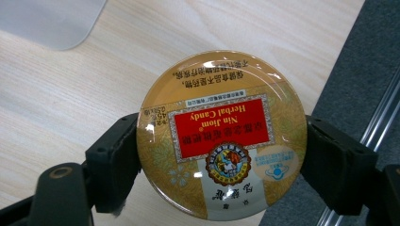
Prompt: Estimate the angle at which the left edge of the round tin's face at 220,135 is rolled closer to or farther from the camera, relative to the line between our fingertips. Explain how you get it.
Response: Normal (right, down, forward): x=0.04, y=0.02, z=-1.00
Line between the fingertips: x=1.00, y=0.01, z=0.01
Result: 2° closer.

